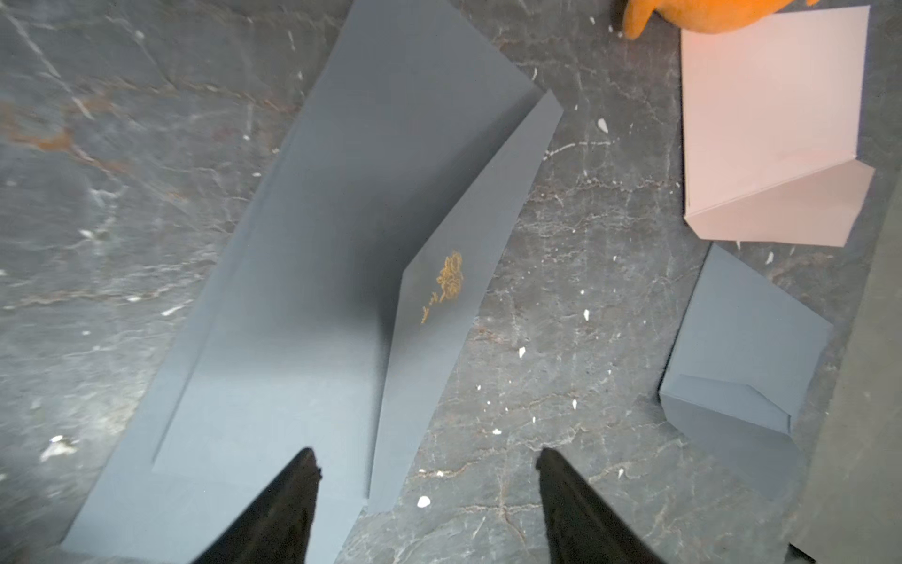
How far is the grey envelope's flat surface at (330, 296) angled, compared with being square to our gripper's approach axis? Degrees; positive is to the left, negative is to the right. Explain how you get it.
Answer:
Normal (right, down, forward): [0.37, 0.15, -0.92]
Fingers: [-0.04, -0.44, 0.90]
Result: -20
